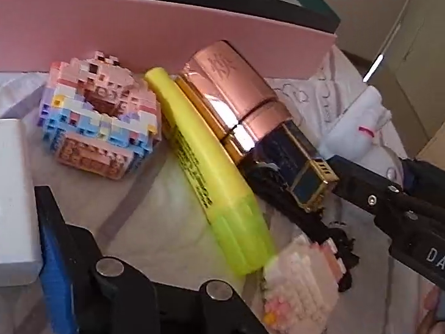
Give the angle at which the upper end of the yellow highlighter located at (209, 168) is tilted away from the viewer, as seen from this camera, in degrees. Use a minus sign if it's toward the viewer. 13
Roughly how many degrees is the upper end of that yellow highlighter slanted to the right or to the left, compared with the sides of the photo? 29° to the left
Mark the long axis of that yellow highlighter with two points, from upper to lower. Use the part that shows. (149, 71) and (258, 269)
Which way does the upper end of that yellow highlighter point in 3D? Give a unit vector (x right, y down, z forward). [-0.52, -0.83, 0.19]
